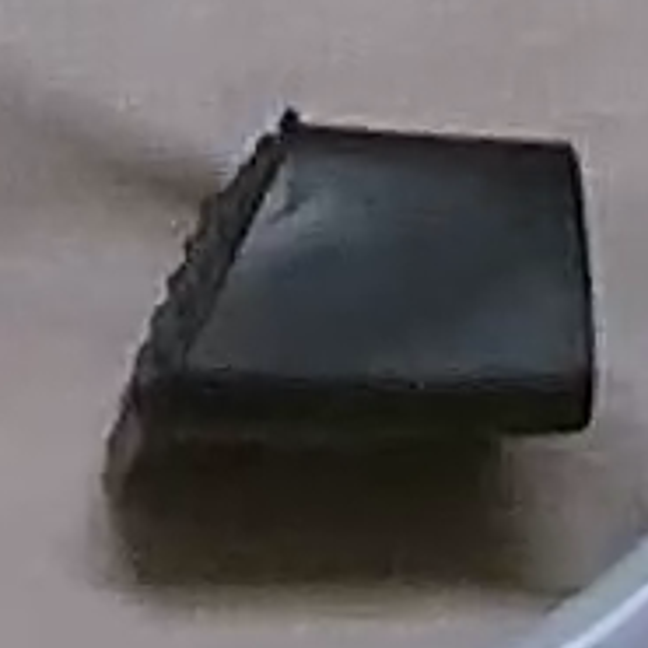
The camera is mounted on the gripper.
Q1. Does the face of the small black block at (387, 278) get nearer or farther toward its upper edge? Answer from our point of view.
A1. Farther.

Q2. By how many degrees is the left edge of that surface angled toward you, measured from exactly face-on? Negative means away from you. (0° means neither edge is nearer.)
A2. 11

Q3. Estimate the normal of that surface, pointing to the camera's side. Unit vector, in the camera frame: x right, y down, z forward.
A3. [0.15, -0.34, -0.93]

